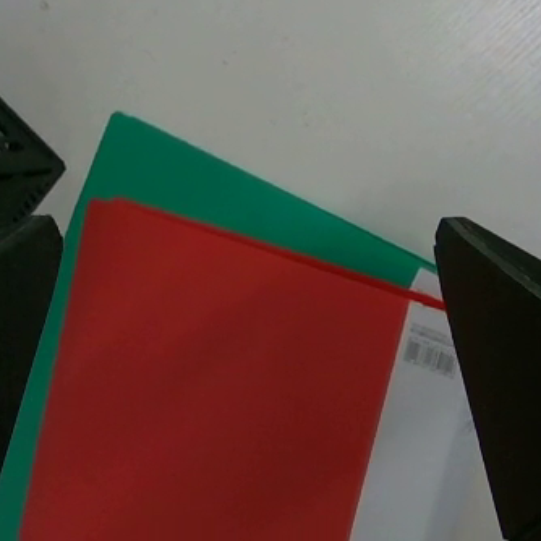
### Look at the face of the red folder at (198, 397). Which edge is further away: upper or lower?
The lower edge

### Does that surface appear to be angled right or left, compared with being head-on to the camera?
Left

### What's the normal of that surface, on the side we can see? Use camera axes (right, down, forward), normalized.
[-0.37, 0.13, -0.92]

